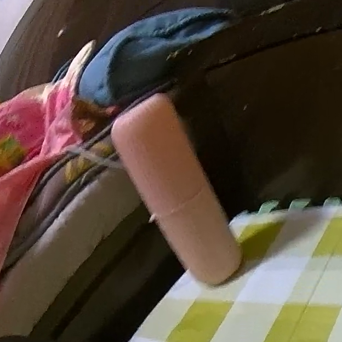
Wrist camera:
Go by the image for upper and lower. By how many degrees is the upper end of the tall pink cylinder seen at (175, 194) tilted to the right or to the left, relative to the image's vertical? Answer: left by 26°
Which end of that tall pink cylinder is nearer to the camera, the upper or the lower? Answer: upper
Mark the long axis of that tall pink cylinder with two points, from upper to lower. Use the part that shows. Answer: (136, 105) and (221, 282)
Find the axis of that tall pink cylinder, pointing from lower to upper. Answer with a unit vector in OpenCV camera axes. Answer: x=-0.45, y=-0.86, z=-0.23
